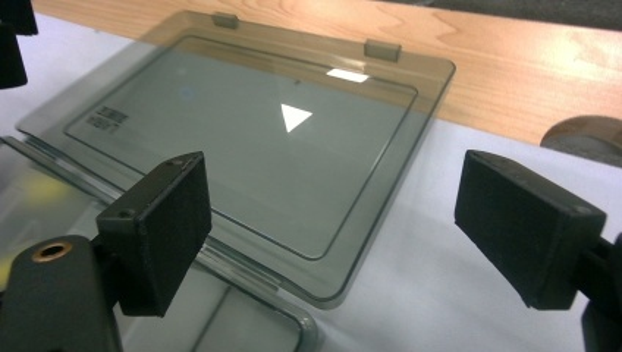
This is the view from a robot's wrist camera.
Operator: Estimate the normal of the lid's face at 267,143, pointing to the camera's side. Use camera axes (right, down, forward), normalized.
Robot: x=-0.22, y=-0.45, z=-0.86
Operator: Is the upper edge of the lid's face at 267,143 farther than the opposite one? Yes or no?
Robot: yes
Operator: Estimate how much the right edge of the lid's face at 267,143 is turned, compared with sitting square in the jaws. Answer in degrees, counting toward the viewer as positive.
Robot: 13
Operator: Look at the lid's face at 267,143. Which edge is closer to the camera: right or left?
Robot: right
